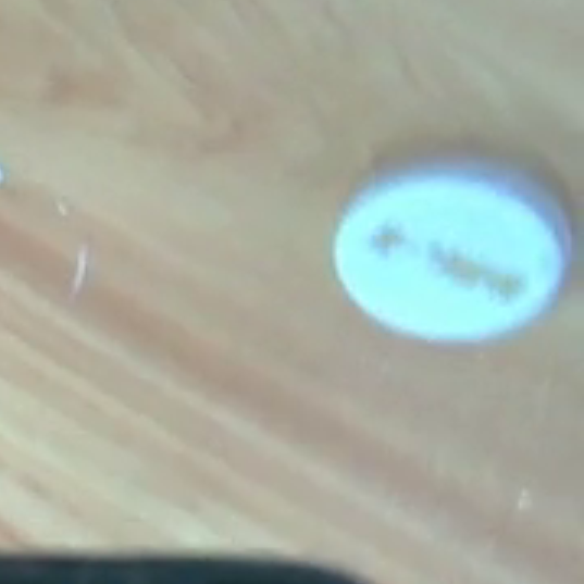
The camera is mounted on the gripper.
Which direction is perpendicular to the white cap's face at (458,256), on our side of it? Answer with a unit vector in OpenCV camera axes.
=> [-0.16, 0.29, -0.94]
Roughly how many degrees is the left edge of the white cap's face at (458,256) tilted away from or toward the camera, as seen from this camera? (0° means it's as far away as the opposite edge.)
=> 6° away
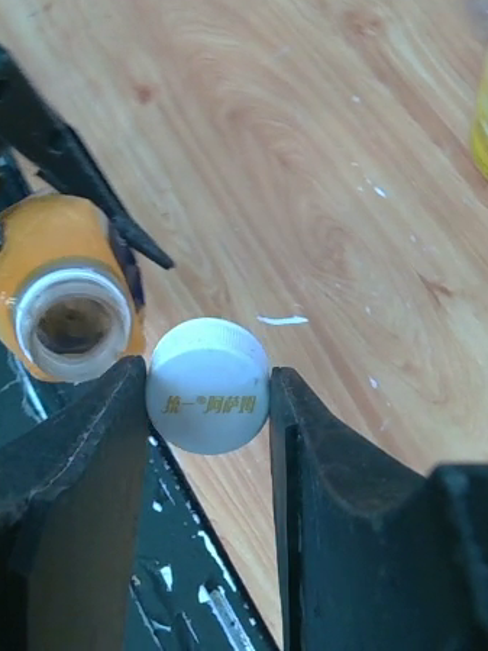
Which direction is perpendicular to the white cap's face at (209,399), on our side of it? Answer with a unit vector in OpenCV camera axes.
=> [0.01, 0.38, -0.92]
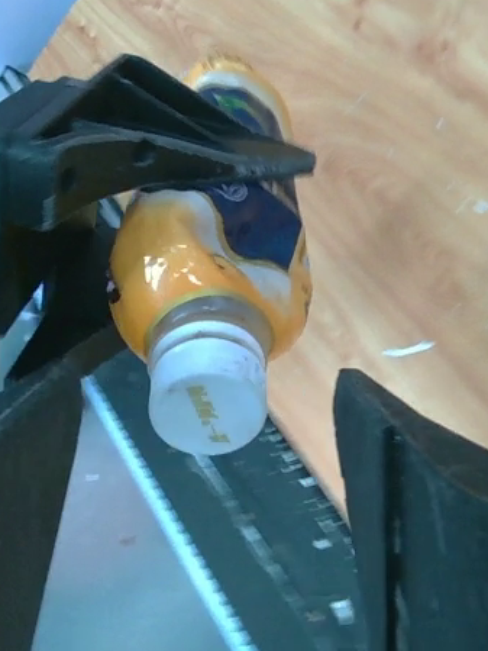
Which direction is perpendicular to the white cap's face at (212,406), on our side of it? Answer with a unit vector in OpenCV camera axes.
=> [-0.09, 0.53, -0.84]
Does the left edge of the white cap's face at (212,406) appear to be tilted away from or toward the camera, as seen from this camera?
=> away
